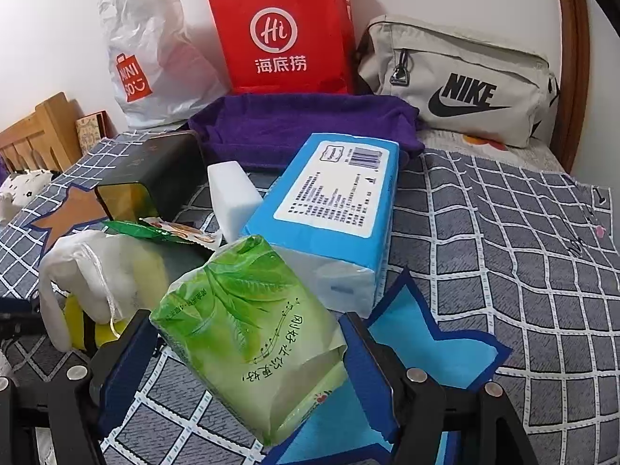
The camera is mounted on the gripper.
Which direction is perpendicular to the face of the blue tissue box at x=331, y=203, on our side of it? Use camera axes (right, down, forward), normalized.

(-0.05, -0.71, -0.70)

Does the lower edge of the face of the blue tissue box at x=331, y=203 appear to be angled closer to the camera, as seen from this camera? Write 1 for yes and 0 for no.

1

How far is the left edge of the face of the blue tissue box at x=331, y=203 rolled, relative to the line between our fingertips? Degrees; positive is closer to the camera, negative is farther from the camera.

-12

